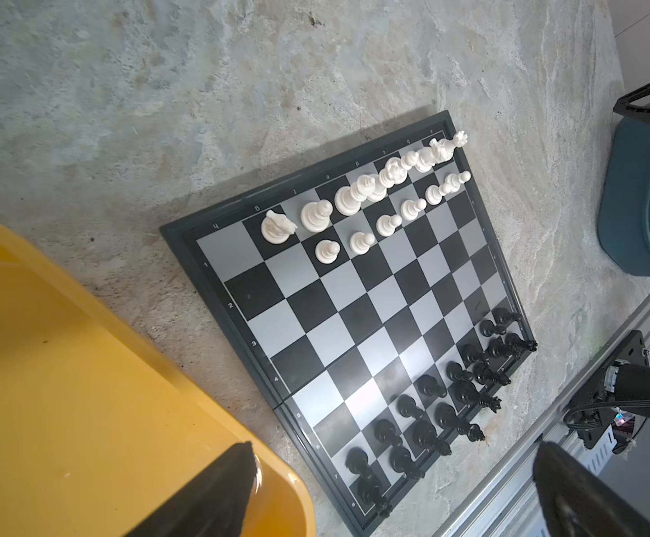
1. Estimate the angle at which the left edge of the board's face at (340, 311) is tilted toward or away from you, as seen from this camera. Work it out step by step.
Normal (right, down, forward): x=0.28, y=-0.08, z=-0.96
Result: 19 deg toward
